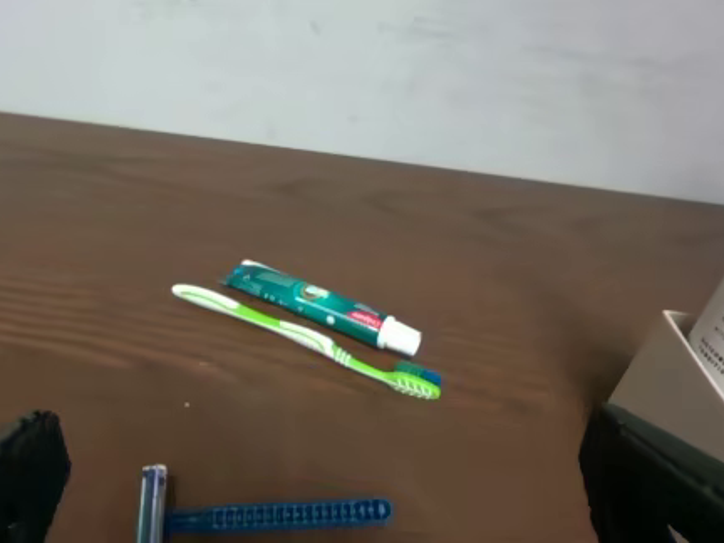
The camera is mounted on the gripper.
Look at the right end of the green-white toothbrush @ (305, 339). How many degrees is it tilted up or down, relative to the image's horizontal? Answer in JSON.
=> {"direction": "down", "degrees": 23}
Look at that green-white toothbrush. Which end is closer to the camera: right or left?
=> right
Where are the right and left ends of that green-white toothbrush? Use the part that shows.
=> (439, 396) and (175, 282)
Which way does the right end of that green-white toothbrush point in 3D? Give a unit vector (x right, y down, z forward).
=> x=0.92, y=0.34, z=-0.21
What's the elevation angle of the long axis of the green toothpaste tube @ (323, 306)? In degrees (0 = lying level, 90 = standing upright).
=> 4°
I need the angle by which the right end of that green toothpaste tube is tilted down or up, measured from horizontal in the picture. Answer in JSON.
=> {"direction": "down", "degrees": 23}
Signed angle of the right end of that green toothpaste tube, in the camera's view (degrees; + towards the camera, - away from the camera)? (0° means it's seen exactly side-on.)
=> 22
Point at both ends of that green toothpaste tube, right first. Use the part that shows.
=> (419, 346) and (230, 267)
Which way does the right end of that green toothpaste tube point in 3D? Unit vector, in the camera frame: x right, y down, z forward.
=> x=0.89, y=0.33, z=-0.33
